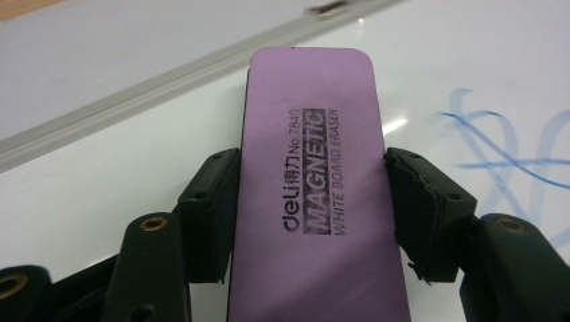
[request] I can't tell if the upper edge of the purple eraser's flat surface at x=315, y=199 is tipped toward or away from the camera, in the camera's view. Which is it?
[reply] Away.
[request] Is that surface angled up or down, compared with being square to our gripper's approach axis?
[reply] Up.
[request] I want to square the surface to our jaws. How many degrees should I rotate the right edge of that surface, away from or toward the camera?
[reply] Turn it toward the camera by 1°.
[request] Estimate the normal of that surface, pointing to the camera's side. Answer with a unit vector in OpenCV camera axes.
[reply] (0.03, -0.40, -0.92)
